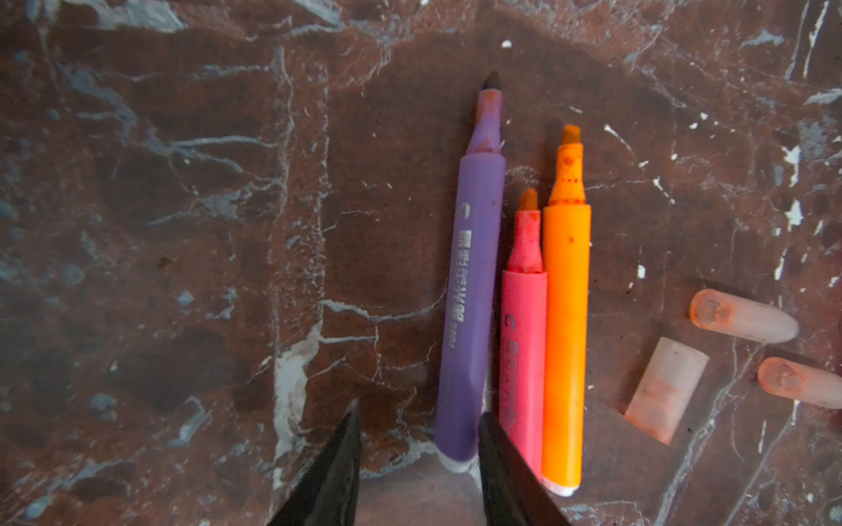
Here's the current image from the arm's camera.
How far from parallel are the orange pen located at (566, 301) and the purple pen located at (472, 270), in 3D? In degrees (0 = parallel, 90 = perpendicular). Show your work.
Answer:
Ends: upper (570, 125); lower (562, 496)
Axis, lower to upper (right, down, forward): (-0.01, -1.00, -0.06)
Other ends: upper (491, 72); lower (452, 470)
Other axis, lower to upper: (0.09, -0.99, -0.07)
Result: 6°.
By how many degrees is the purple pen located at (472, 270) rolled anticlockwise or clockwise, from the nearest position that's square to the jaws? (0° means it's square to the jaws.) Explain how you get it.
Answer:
Ends: upper (491, 72); lower (452, 470)
Axis, lower to upper (right, down, forward): (0.09, -0.99, -0.07)
Fingers: (-0.02, -0.45, 0.89)
Result: Clockwise by 6°.
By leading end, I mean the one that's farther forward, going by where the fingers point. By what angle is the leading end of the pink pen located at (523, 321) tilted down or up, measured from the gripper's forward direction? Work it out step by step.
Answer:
Ends: upper (527, 188); lower (518, 474)
Axis, lower to upper (right, down, forward): (0.02, -1.00, -0.05)
Fingers: (-0.02, -0.45, 0.89)
Result: Up by 66°.
